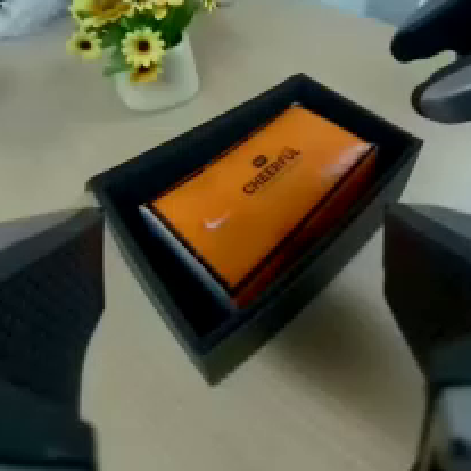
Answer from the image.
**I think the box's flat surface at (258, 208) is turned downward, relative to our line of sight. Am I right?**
No.

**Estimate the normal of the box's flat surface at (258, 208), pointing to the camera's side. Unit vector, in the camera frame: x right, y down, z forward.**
[-0.04, -0.48, -0.88]

